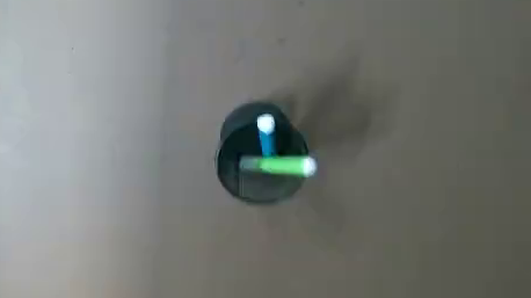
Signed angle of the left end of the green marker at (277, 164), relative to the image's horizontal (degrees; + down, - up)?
-2
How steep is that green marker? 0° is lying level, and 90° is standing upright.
18°.
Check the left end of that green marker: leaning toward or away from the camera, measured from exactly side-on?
Away.
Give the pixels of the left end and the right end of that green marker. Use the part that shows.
(239, 163) and (316, 166)
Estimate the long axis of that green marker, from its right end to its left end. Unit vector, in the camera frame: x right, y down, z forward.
(-0.97, -0.03, 0.24)
